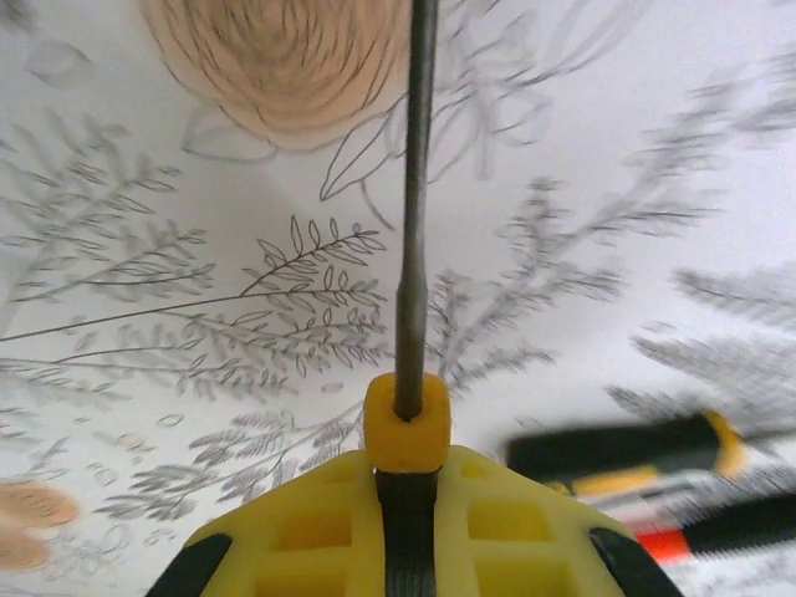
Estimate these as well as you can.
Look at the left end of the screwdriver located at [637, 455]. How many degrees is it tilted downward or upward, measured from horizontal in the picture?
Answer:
Down by 7 deg
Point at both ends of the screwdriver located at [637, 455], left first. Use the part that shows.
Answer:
[507, 470] and [795, 437]
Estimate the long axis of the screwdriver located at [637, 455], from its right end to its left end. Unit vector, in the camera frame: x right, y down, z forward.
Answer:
[-0.99, 0.13, 0.07]
